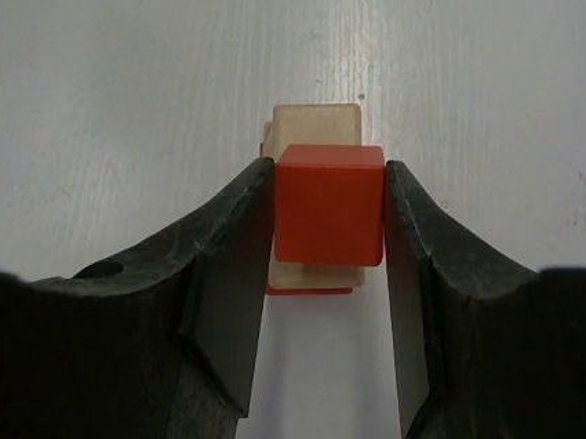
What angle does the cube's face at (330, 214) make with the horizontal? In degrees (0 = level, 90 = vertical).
27 degrees
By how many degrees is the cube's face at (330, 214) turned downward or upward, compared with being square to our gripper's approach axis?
41 degrees up
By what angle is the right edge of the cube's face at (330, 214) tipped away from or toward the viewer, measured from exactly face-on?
5 degrees toward
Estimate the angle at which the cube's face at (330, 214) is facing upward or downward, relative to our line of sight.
20 degrees down
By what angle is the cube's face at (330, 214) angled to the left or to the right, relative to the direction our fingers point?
3 degrees left
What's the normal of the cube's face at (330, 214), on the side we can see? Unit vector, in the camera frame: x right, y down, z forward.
[-0.14, 0.36, -0.92]
